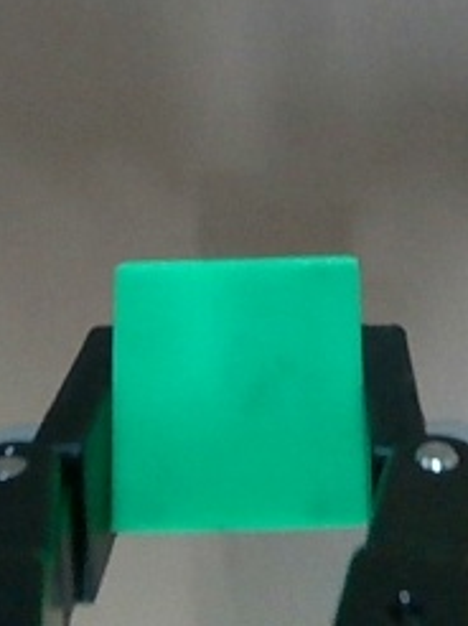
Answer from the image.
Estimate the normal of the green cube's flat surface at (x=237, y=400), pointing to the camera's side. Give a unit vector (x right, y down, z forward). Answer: [-0.16, -0.07, -0.98]
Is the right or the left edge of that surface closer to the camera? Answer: Right
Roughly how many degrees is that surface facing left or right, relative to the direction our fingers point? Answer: Left by 6 deg
